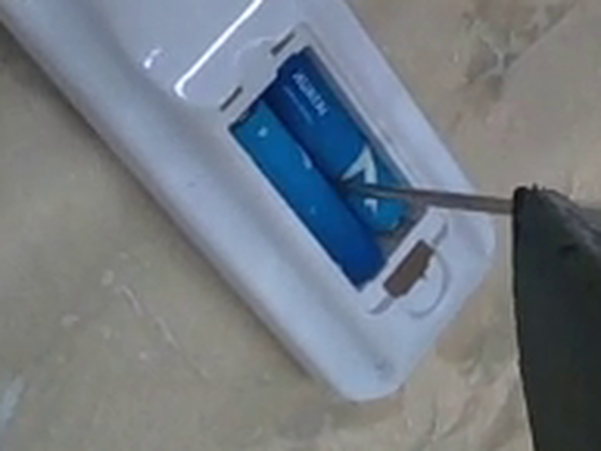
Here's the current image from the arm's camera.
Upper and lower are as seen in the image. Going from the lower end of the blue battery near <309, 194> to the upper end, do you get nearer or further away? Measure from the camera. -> Nearer
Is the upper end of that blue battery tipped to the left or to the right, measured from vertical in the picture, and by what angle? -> Left by 38 degrees
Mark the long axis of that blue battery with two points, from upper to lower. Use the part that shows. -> <245, 112> and <374, 276>
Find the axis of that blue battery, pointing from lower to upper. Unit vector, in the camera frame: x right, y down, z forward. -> [-0.53, -0.65, -0.55]
